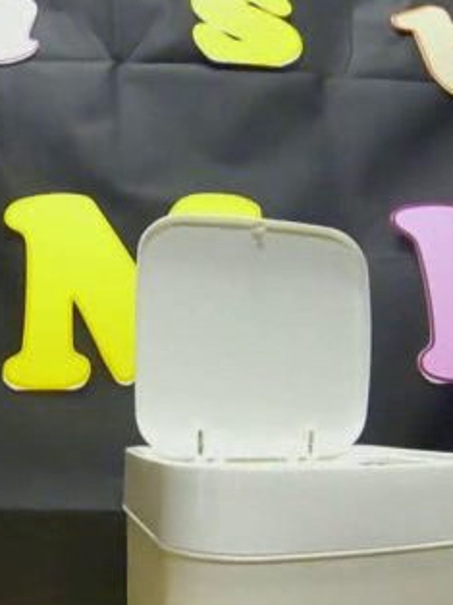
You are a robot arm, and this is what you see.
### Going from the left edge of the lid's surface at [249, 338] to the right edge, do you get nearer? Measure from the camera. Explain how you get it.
Normal (right, down, forward): (0.22, -0.18, -0.96)
Result: no

